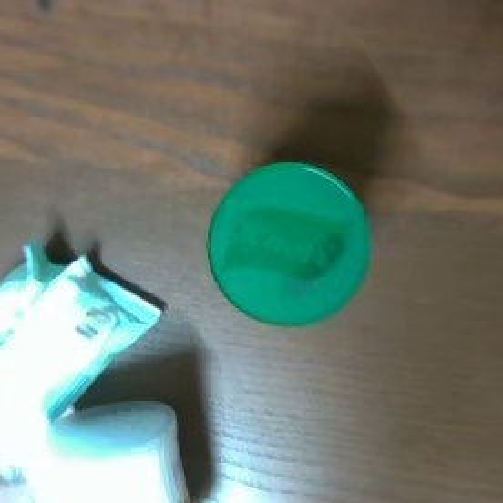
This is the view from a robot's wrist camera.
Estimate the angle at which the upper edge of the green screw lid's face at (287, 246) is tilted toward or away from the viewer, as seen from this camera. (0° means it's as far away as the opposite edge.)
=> 7° toward
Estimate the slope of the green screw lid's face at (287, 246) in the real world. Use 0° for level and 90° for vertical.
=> 4°
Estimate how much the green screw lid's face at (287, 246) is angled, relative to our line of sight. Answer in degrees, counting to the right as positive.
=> 0
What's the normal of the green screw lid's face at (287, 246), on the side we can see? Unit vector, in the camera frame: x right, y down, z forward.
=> x=-0.06, y=0.13, z=-0.99
